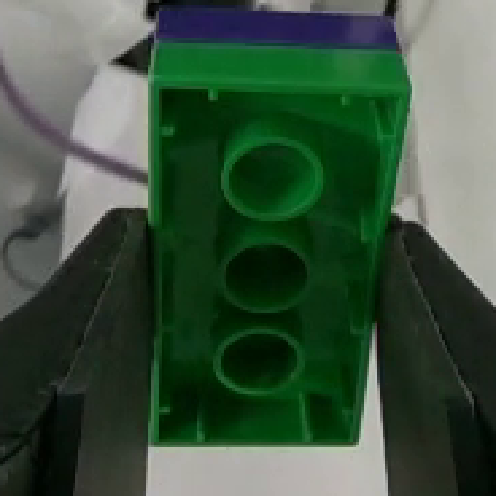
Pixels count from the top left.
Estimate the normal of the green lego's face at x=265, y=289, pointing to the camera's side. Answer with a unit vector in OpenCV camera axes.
(0.03, 0.52, -0.86)
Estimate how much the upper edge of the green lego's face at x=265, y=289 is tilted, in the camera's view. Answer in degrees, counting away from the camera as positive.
-33
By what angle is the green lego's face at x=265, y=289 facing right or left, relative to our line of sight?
3° right
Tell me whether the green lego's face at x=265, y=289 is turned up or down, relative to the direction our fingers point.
Up
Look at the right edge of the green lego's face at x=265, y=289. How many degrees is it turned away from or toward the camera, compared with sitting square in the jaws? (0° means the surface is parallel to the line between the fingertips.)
3° away from the camera
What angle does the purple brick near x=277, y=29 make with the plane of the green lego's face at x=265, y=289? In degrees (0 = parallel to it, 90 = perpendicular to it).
3°
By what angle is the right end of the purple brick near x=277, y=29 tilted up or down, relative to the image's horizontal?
2° down
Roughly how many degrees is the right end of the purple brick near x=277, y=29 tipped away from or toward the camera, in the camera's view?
1° away from the camera
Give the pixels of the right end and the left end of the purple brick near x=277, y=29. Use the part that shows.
x=398, y=34 and x=157, y=24
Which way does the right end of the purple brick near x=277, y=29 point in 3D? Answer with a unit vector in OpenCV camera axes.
(1.00, 0.04, -0.01)
